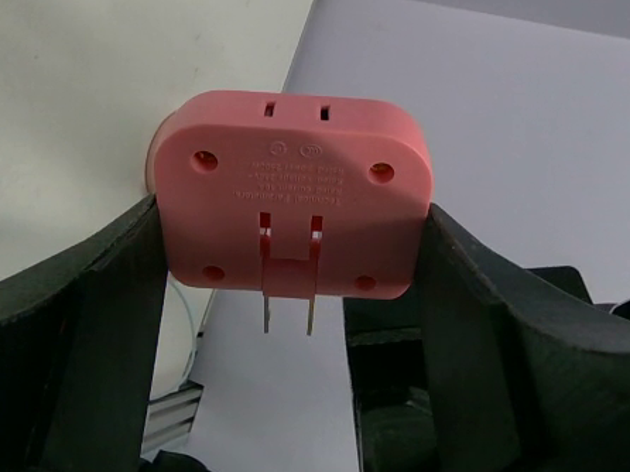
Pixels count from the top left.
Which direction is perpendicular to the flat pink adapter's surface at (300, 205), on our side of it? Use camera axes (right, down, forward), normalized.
(-0.03, 0.67, -0.74)
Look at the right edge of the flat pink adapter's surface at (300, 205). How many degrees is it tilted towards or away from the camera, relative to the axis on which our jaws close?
0°
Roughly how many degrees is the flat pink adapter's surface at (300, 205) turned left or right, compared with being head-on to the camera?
3° left
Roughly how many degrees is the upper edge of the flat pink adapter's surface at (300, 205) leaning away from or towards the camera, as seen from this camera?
39° towards the camera
